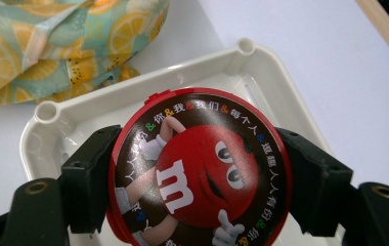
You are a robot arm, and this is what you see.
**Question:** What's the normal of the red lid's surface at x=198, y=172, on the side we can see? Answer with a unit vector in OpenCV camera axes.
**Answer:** x=0.12, y=-0.10, z=-0.99

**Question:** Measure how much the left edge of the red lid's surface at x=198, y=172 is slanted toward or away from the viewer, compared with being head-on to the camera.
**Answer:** 8 degrees toward

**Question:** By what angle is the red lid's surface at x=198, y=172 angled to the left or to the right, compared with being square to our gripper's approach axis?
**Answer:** 1 degree right

